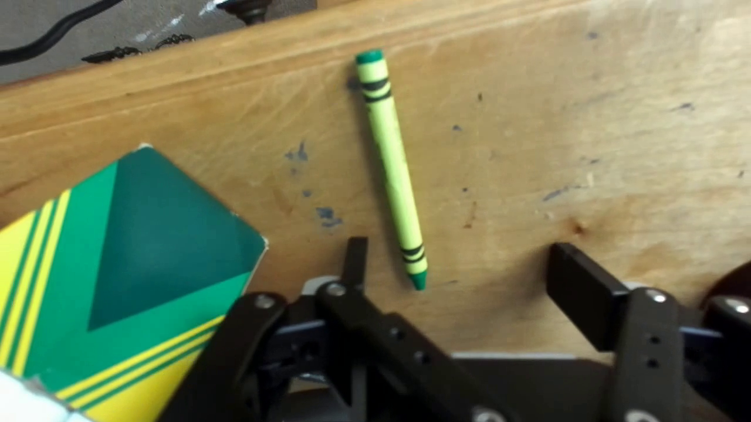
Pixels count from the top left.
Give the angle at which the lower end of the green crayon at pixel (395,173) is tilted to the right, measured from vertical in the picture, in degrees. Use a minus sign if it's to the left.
13

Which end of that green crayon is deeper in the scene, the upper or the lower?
The lower end.

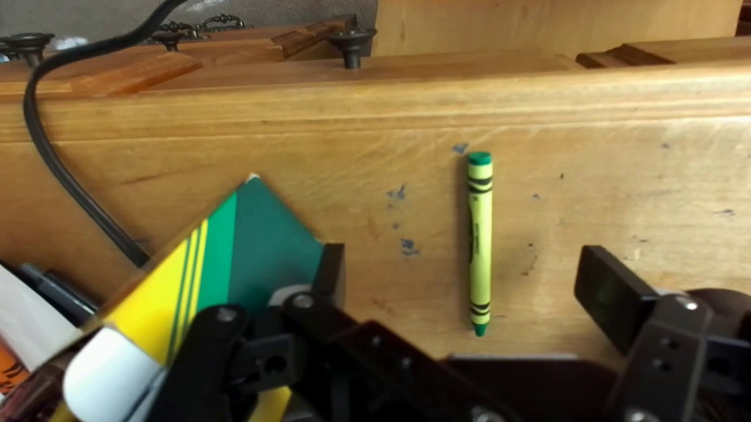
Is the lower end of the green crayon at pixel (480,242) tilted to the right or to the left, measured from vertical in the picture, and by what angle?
0°.

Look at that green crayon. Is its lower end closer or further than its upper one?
Further.

